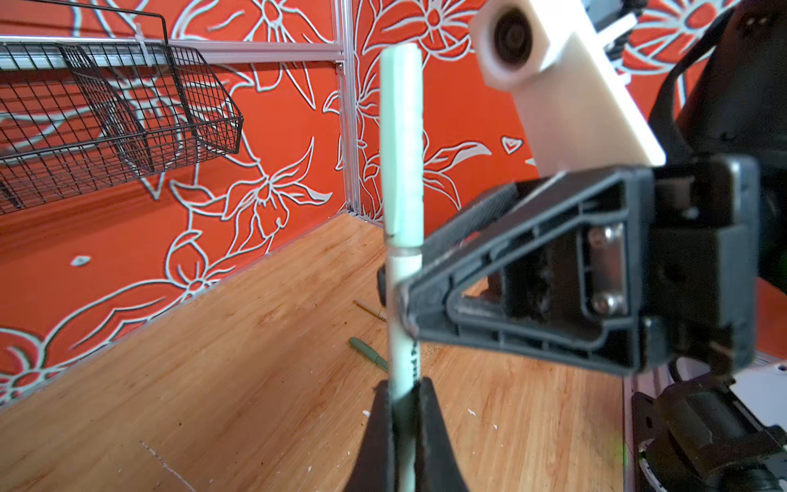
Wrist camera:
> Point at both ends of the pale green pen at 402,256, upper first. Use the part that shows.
401,43 and 402,491
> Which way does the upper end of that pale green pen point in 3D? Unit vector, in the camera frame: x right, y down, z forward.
[-0.01, -0.98, -0.18]
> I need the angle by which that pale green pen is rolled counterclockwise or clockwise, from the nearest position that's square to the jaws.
0 degrees
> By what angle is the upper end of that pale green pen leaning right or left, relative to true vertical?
3 degrees left
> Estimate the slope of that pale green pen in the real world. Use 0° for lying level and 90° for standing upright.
65 degrees
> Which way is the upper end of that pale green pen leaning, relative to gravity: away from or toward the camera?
away
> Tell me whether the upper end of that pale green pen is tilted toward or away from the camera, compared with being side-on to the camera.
toward
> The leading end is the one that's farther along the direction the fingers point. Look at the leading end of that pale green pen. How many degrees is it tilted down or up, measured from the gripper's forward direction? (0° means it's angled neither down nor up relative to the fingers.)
72 degrees up
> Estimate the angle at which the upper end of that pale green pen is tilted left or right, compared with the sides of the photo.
0 degrees
